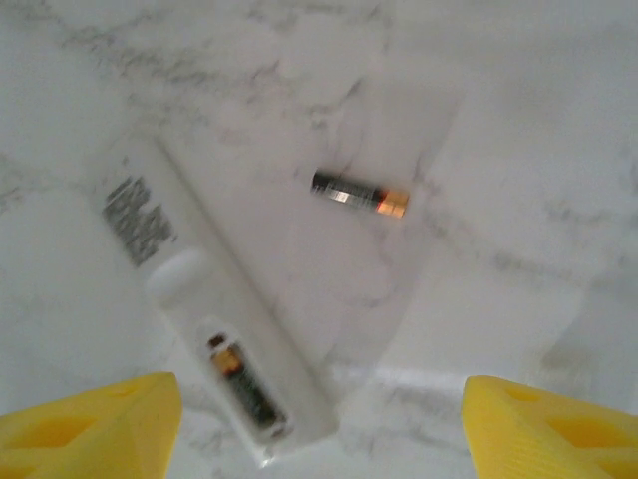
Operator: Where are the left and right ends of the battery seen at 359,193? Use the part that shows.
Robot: 312,181 and 406,207
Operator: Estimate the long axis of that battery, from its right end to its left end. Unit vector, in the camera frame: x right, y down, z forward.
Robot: (-0.93, -0.29, 0.22)
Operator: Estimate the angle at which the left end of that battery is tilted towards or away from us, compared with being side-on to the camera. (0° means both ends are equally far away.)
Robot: 9 degrees away from us.
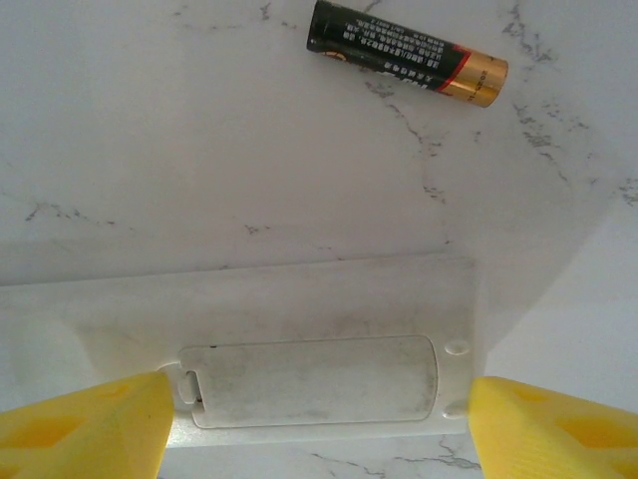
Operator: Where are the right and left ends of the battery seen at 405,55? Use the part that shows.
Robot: 500,89 and 311,23
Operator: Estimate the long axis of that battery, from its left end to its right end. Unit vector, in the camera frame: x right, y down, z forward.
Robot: (0.95, 0.29, 0.06)
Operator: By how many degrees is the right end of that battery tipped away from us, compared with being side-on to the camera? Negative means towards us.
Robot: 7
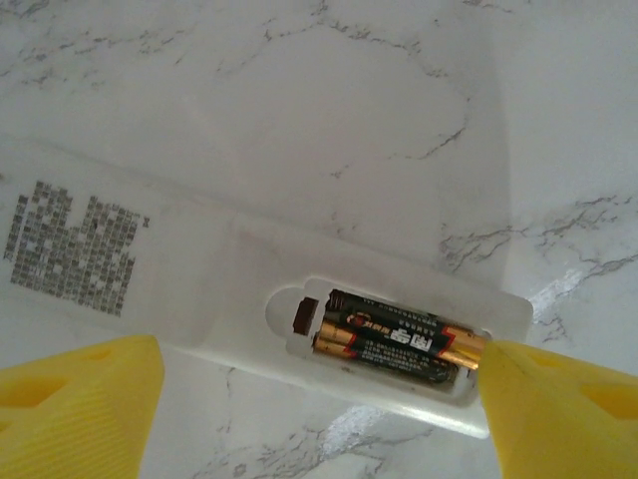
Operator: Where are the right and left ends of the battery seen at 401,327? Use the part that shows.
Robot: 483,352 and 326,304
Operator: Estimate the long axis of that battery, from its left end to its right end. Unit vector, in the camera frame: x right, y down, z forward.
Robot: (0.95, 0.28, -0.11)
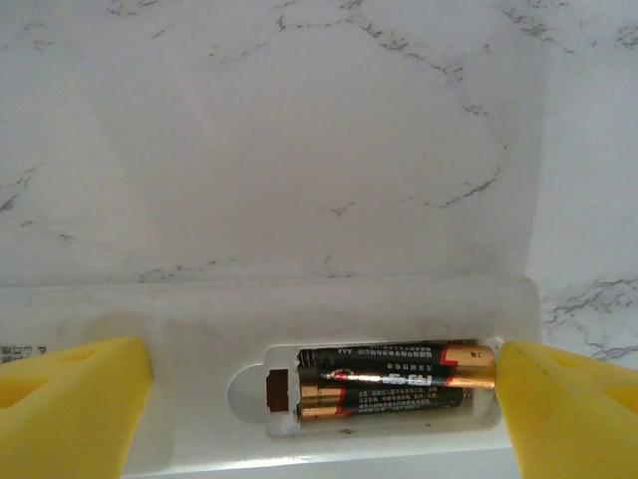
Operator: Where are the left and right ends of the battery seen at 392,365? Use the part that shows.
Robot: 297,364 and 495,364
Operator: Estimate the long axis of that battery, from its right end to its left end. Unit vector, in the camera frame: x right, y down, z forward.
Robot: (-1.00, 0.01, 0.02)
